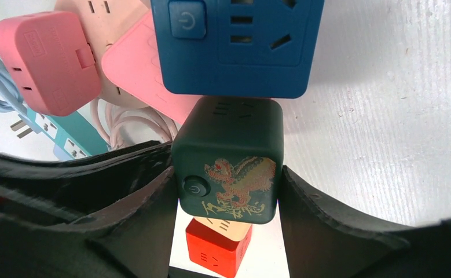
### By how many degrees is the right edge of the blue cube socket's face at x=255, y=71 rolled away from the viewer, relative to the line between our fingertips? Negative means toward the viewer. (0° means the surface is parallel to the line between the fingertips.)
-11

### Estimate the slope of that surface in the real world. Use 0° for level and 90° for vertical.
17°

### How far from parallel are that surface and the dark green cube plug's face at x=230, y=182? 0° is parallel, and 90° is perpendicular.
6°

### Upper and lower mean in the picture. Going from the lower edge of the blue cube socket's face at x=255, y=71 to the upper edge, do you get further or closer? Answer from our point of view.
closer

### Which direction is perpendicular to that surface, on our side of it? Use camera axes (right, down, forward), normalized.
x=-0.21, y=0.42, z=-0.88

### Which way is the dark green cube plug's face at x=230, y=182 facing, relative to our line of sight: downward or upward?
down

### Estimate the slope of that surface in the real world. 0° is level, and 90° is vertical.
18°

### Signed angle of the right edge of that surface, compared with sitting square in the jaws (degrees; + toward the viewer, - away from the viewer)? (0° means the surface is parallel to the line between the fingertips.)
7

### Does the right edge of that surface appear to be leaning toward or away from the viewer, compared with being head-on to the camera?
toward

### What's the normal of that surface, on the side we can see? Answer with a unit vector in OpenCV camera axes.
x=-0.15, y=0.50, z=-0.85

